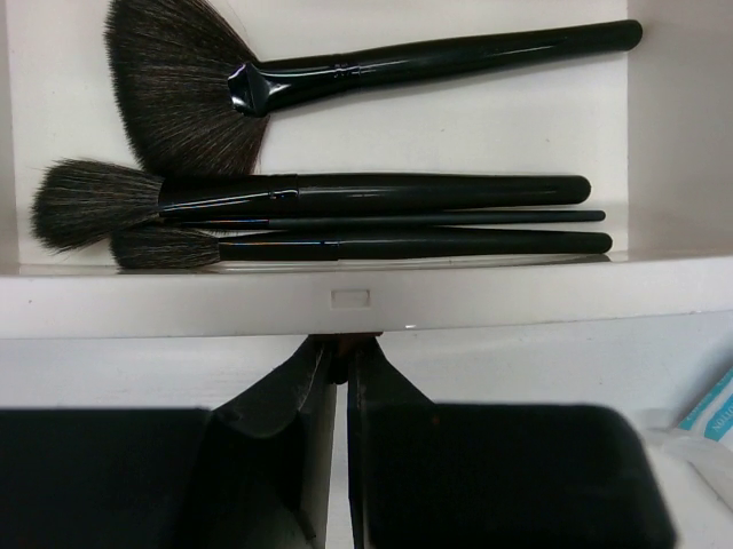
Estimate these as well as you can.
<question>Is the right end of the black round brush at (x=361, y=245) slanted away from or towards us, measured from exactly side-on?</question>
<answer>away</answer>
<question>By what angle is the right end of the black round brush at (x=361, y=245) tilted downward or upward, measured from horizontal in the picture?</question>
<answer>2 deg up</answer>
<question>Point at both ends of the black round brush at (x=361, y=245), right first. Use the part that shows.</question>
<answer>(x=612, y=238) and (x=110, y=252)</answer>
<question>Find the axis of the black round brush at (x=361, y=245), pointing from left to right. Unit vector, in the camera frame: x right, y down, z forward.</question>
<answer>x=0.99, y=-0.04, z=0.13</answer>
